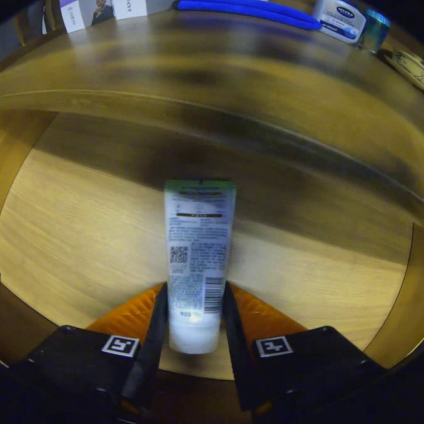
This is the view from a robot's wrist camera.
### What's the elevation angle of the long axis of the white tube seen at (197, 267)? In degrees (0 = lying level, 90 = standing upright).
17°

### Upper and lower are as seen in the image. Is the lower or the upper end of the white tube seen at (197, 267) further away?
Lower

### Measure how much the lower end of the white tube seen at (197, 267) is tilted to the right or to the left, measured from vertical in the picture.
1° left

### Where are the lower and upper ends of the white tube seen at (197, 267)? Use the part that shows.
(195, 353) and (199, 180)

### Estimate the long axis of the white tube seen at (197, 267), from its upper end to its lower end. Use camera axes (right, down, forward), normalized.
x=-0.03, y=1.00, z=0.09

